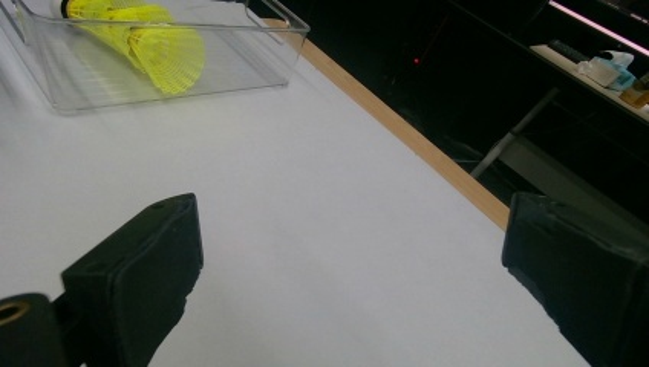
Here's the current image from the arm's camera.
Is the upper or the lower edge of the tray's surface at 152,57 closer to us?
upper
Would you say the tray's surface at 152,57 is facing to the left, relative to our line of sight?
no
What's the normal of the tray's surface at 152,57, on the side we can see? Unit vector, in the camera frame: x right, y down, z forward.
[0.60, 0.75, -0.28]
